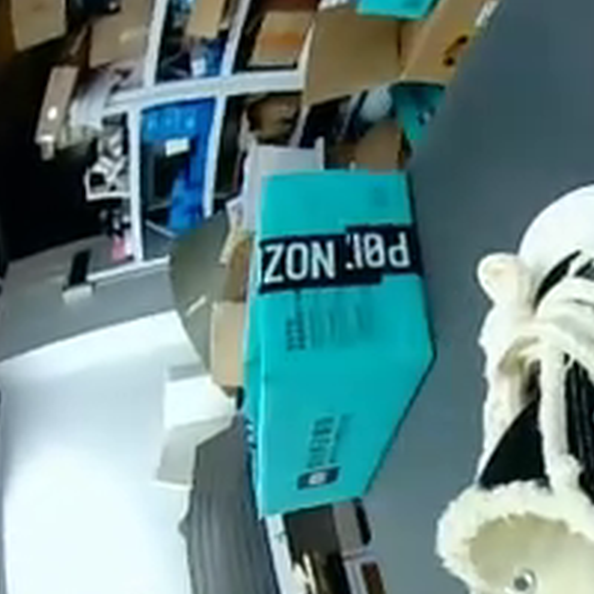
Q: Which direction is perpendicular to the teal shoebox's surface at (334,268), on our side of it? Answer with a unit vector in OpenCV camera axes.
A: x=0.09, y=-0.59, z=-0.81
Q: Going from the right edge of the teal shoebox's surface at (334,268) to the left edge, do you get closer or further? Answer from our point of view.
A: closer
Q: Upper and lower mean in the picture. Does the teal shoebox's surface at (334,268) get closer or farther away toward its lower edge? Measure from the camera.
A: closer
